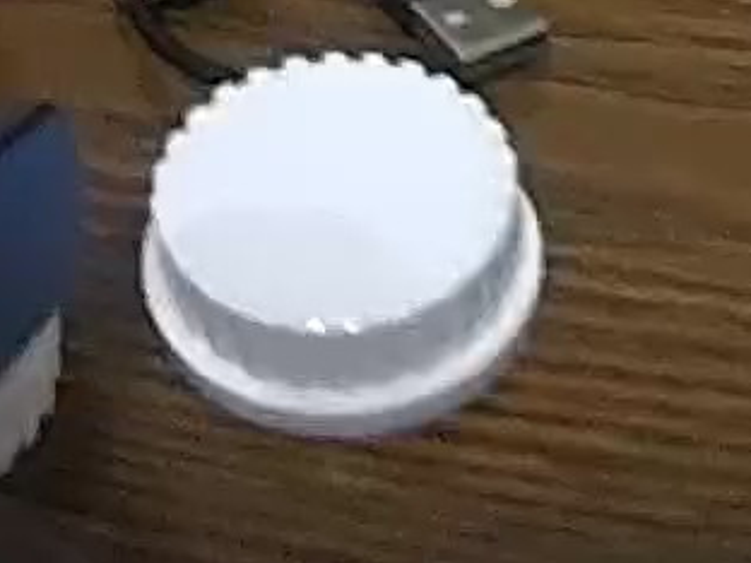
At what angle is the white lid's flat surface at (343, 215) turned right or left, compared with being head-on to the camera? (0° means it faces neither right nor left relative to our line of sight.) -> left by 5°
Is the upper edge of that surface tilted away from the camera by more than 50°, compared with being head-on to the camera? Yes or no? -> no
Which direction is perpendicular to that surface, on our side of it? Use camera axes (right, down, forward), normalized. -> x=-0.06, y=-0.56, z=-0.82
